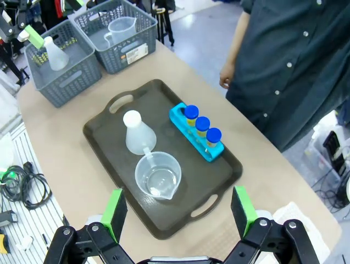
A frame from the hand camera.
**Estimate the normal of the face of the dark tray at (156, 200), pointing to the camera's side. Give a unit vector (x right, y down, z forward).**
[0.00, -0.41, -0.91]

